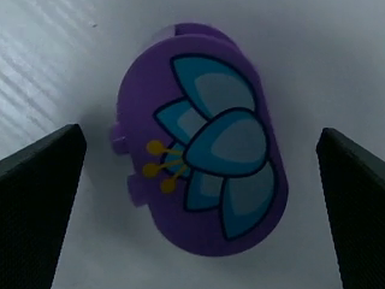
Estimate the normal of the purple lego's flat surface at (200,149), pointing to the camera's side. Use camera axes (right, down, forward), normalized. x=0.03, y=0.36, z=-0.93
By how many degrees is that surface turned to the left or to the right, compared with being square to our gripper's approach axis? to the right by 7°
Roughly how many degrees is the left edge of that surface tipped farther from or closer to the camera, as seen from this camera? closer to the camera by 3°
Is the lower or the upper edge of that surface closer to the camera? the upper edge
